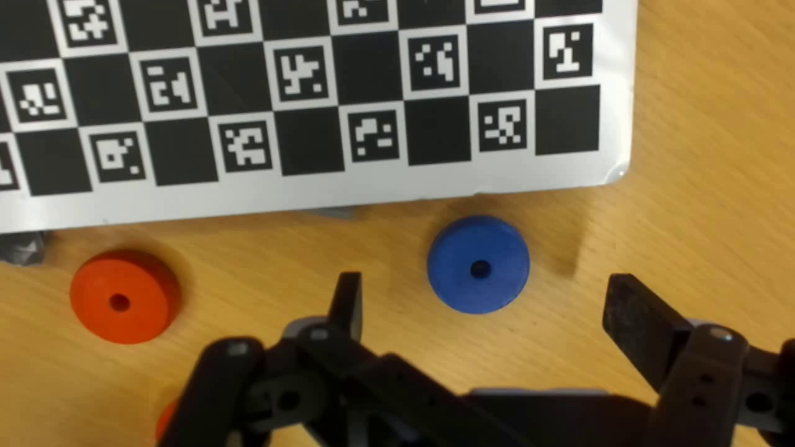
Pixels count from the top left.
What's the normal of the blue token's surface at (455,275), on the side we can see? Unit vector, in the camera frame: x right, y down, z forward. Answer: x=0.01, y=0.29, z=-0.96
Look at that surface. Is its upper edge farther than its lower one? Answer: No.
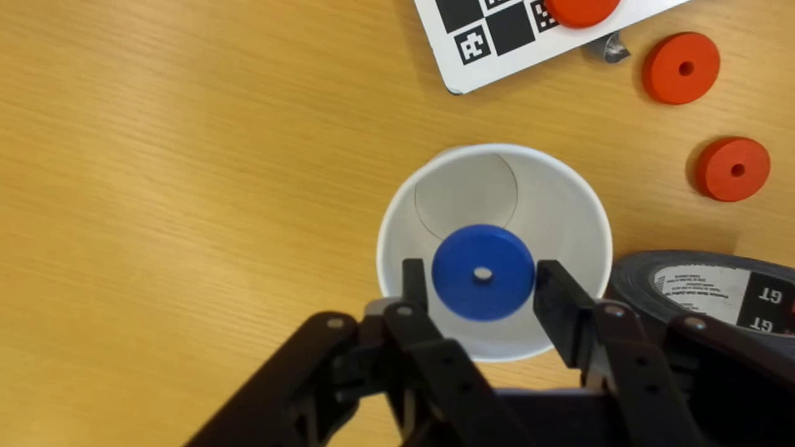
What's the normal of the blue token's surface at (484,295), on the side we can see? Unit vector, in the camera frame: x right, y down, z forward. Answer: x=-0.24, y=0.28, z=-0.93
